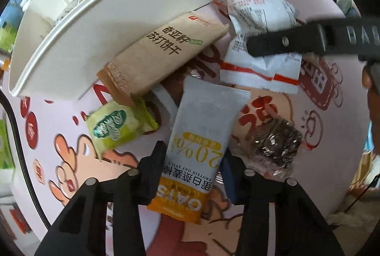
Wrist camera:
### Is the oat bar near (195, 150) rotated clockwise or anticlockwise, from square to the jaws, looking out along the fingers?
Clockwise.

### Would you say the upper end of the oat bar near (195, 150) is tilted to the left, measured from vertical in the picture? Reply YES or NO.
NO

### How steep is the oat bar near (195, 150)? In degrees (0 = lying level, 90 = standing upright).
3°.

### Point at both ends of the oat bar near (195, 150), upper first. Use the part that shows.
(214, 81) and (173, 218)

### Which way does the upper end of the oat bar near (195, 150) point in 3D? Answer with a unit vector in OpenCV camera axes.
[0.27, -0.96, -0.01]

